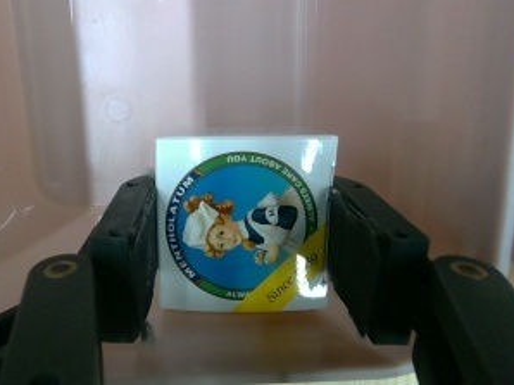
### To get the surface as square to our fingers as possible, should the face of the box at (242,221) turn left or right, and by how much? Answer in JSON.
{"turn": "right", "degrees": 2}

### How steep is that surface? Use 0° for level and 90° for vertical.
6°

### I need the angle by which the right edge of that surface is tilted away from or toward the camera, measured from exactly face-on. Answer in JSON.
{"direction": "away", "degrees": 4}

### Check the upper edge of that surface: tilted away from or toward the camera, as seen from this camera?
Toward

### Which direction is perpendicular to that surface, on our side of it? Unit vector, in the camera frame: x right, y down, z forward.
x=0.11, y=0.16, z=-0.98

